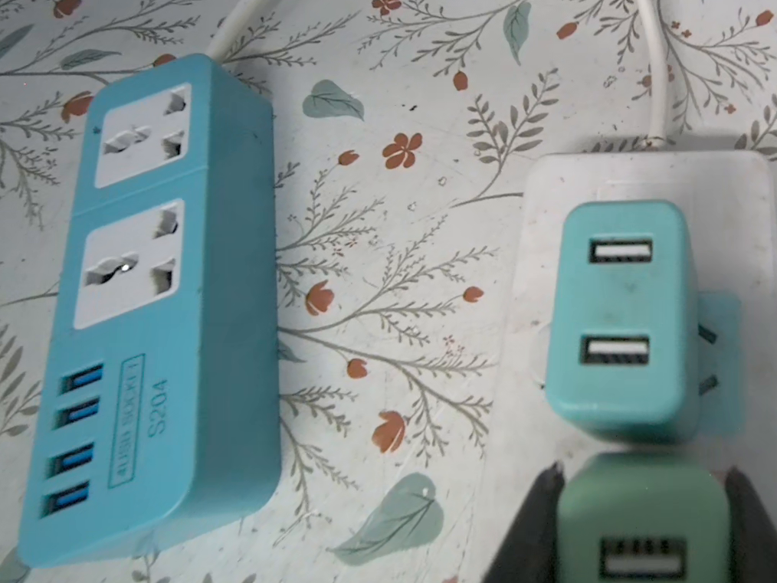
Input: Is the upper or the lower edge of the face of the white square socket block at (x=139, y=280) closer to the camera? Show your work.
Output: Normal (right, down, forward): [-0.51, -0.30, -0.80]
Result: Lower
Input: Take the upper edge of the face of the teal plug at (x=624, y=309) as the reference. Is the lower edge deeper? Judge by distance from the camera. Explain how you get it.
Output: Normal (right, down, forward): [-0.52, -0.30, -0.80]
Result: No
